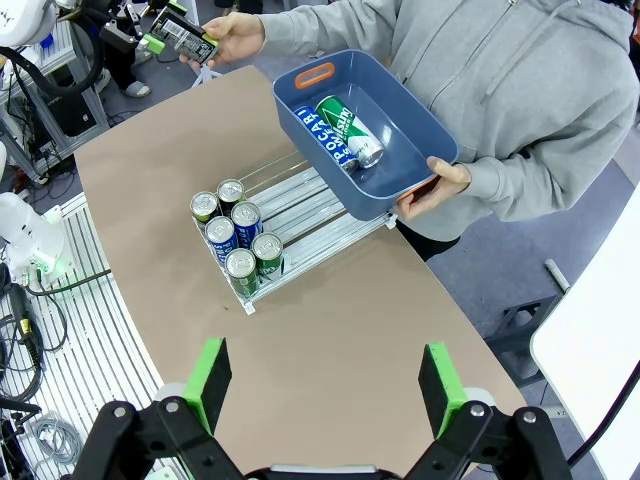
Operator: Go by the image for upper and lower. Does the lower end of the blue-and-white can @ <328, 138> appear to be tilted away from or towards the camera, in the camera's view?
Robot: Towards.
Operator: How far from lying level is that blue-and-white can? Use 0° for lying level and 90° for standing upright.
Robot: 4 degrees.
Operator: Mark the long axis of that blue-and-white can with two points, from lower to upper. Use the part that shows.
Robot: <355, 169> and <300, 107>
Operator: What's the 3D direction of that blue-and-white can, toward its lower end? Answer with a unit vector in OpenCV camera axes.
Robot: x=0.58, y=0.78, z=-0.23
